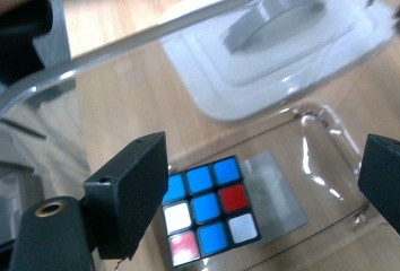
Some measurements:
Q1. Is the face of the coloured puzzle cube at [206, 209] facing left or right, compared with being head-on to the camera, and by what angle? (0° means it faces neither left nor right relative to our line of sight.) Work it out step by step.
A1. Normal (right, down, forward): (-0.19, -0.37, -0.91)
Result: 10 deg left.

